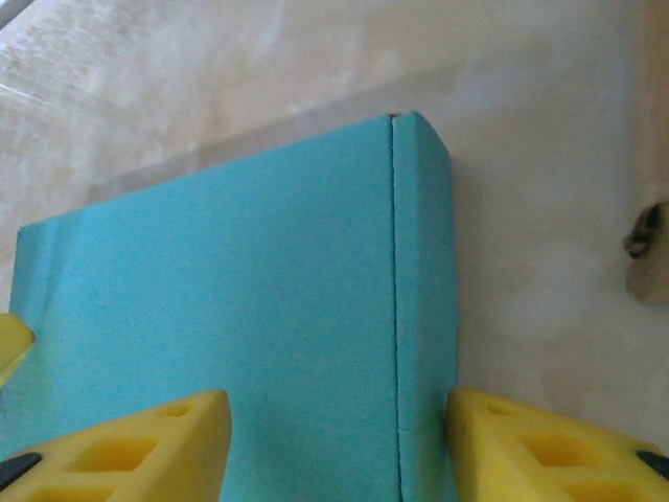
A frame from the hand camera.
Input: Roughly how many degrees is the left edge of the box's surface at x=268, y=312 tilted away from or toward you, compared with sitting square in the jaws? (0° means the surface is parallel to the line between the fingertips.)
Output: 31 deg away from me
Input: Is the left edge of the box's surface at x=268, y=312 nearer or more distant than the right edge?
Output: more distant
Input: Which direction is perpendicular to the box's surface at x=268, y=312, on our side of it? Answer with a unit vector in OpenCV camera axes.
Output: [-0.52, -0.12, -0.85]
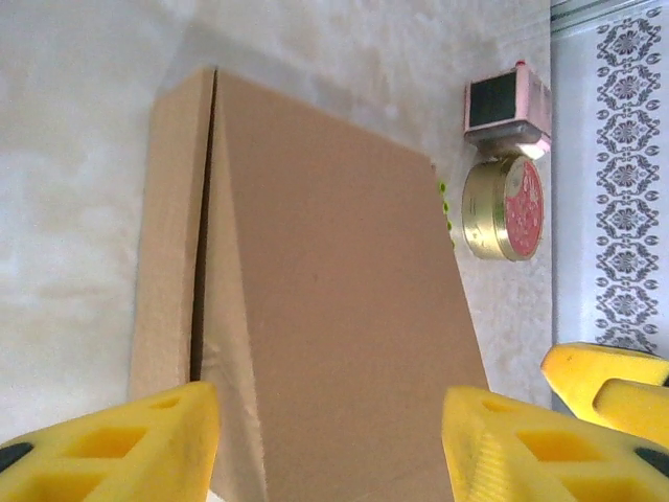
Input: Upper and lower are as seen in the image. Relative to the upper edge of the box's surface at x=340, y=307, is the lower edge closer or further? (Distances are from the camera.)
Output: closer
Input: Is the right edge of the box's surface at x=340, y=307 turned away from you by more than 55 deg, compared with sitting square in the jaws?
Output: no
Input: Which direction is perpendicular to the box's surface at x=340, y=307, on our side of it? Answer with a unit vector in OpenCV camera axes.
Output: [0.68, -0.29, -0.67]
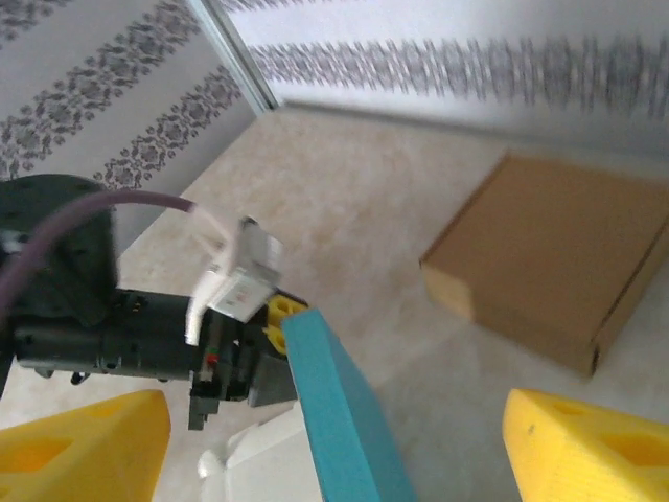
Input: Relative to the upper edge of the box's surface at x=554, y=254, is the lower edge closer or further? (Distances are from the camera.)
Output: closer
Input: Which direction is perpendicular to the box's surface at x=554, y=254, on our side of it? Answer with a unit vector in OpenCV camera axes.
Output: [-0.41, -0.59, -0.69]
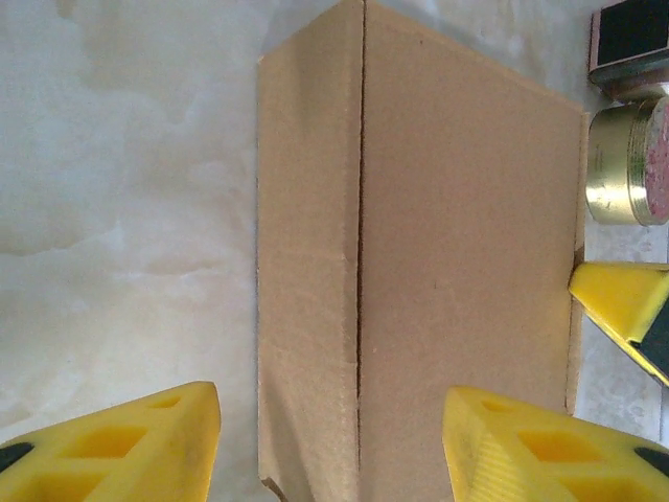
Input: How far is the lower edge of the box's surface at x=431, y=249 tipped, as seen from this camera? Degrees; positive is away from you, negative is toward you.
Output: 5
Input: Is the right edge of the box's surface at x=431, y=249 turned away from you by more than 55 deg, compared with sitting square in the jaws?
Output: no
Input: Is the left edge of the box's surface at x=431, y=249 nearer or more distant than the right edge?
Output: nearer
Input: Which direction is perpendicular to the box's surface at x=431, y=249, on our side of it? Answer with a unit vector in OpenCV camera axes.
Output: [0.63, 0.06, -0.77]
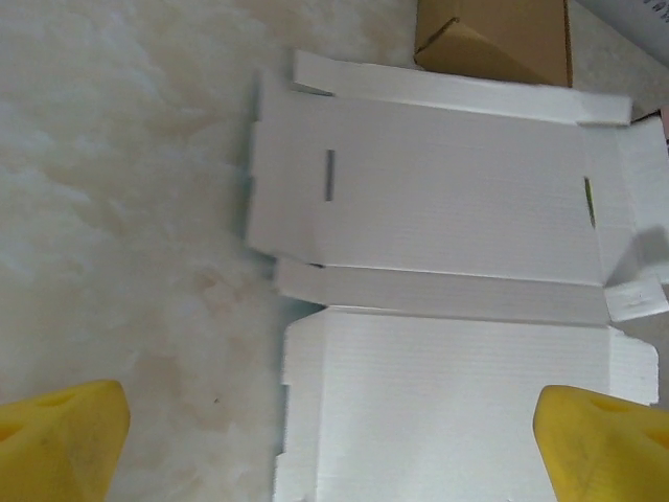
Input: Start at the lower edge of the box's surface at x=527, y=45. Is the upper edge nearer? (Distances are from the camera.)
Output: no
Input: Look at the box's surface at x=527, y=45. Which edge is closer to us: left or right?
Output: the left edge
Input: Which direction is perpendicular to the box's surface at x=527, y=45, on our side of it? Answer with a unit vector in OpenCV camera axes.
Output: [0.49, -0.19, -0.85]
